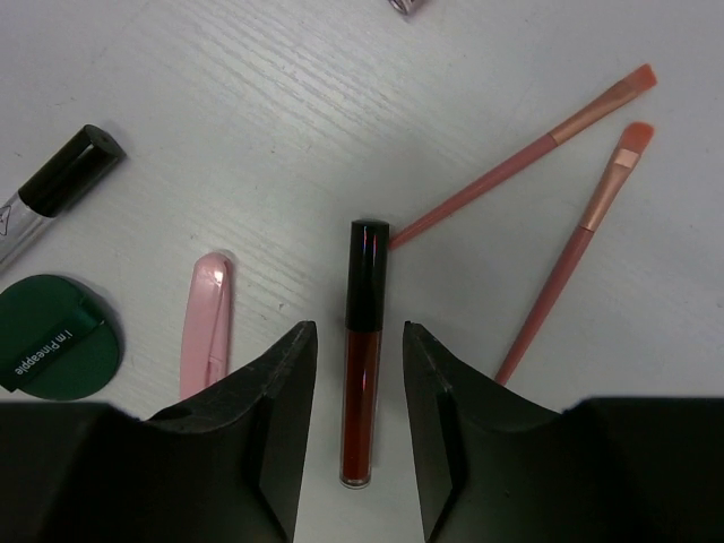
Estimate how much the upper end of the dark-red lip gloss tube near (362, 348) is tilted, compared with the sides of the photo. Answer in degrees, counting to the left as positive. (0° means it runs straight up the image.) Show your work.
Ends: upper (370, 220); lower (354, 487)
Result: -4
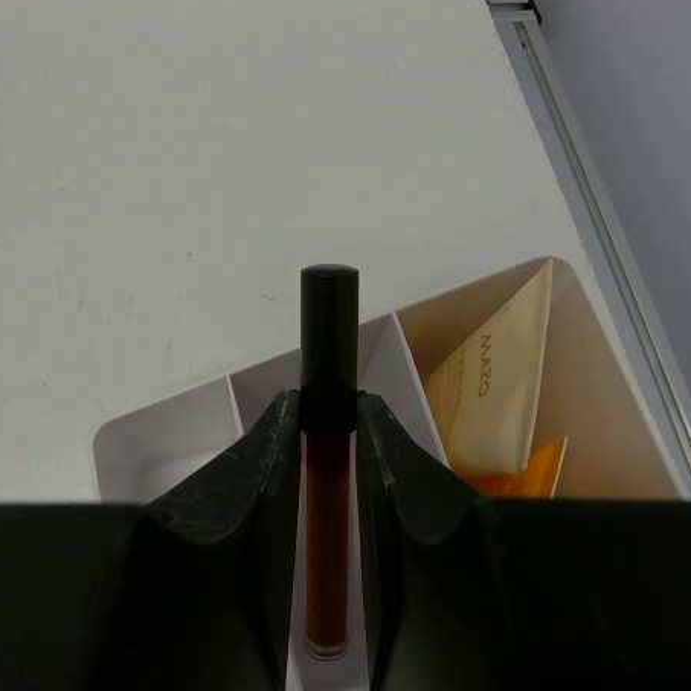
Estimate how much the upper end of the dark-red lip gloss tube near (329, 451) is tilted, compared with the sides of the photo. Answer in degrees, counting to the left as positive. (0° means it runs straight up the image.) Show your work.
Ends: upper (333, 265); lower (323, 659)
Result: -1
